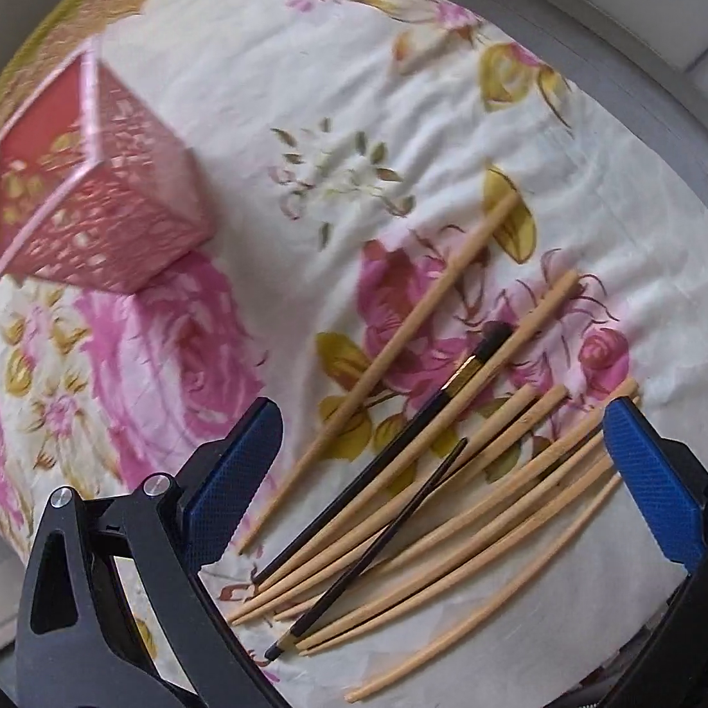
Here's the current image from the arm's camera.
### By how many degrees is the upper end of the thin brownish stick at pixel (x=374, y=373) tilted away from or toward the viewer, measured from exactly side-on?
10° toward the viewer

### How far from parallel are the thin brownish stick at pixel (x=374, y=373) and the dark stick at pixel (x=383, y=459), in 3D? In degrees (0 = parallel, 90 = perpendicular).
5°

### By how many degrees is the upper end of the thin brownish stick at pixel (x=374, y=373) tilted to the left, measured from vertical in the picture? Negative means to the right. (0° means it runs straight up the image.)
-38

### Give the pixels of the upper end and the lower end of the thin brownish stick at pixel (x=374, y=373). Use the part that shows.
(x=515, y=191) and (x=238, y=551)

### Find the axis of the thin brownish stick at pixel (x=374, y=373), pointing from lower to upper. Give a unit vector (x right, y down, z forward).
x=0.61, y=-0.79, z=-0.12

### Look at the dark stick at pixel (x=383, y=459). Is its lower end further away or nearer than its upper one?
further away

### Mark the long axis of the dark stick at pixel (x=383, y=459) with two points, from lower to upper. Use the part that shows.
(x=254, y=583) and (x=508, y=323)

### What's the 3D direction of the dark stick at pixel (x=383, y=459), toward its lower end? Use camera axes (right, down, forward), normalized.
x=-0.67, y=0.73, z=0.14

